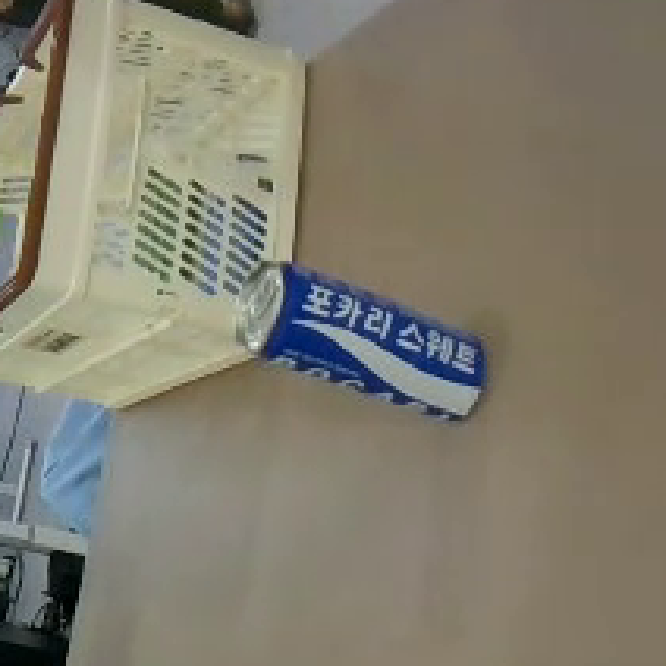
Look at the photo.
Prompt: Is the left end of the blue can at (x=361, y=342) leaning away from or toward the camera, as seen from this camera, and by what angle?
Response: 26° toward the camera

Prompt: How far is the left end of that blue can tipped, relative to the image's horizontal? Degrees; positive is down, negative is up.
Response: -19

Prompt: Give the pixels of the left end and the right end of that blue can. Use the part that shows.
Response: (x=238, y=301) and (x=483, y=387)

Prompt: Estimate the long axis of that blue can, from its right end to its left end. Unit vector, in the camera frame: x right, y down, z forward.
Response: x=-0.87, y=-0.28, z=-0.40

